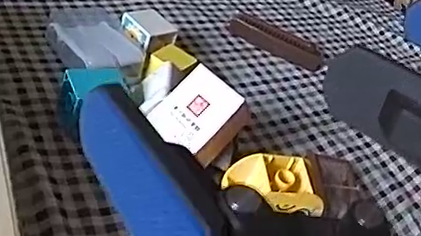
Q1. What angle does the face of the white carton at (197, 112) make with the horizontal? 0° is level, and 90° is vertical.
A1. 40°

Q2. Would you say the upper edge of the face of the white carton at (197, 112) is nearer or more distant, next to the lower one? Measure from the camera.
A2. More distant

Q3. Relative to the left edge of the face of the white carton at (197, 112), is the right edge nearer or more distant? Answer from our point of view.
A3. Nearer

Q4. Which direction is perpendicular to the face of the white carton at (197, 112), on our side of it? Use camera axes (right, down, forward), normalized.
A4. [-0.14, -0.42, -0.90]

